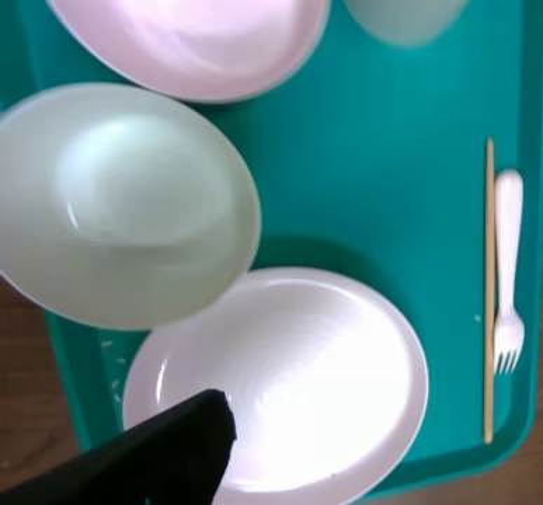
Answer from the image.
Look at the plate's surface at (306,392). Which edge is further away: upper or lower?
lower

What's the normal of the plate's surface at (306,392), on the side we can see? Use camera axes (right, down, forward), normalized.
[-0.05, 0.25, -0.97]

